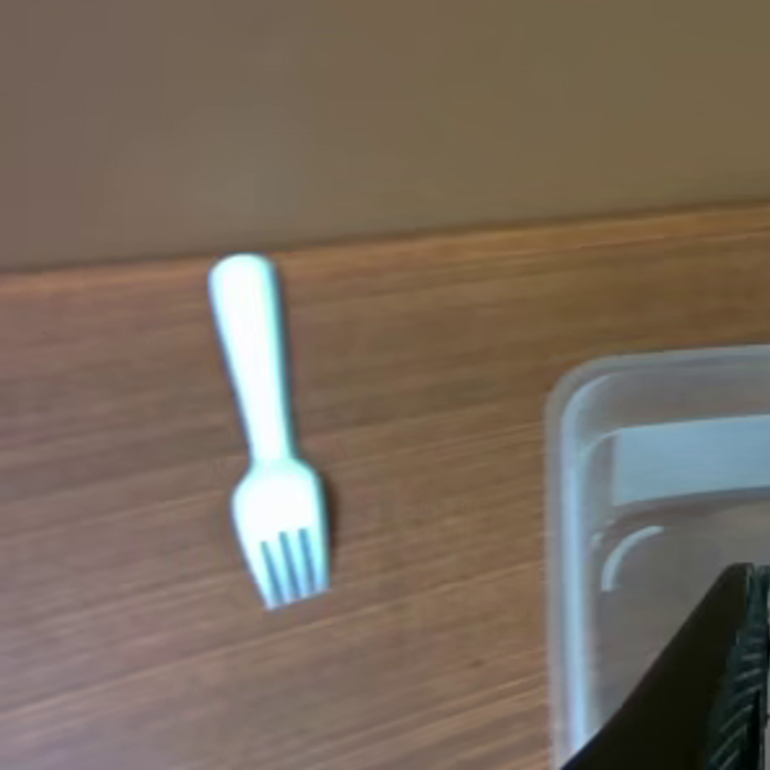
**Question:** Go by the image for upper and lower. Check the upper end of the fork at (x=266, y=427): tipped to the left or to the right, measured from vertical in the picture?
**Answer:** left

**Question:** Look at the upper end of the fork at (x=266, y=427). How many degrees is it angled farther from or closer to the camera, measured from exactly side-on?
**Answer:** 35° farther

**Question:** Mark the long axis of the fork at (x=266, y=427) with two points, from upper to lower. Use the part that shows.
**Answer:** (x=236, y=255) and (x=297, y=601)

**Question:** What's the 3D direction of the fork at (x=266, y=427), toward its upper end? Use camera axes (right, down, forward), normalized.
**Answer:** [-0.20, -0.80, 0.57]

